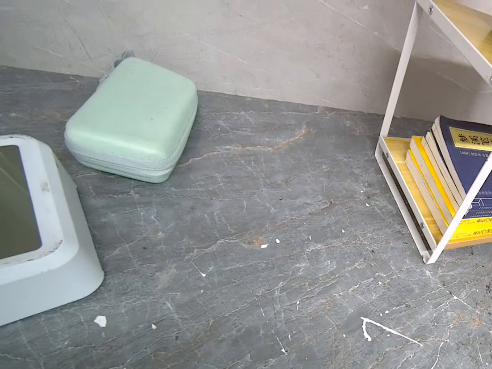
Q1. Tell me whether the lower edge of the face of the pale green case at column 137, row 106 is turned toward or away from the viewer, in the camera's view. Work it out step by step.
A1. Normal (right, down, forward): (0.18, -0.75, -0.63)
Result: Toward the viewer.

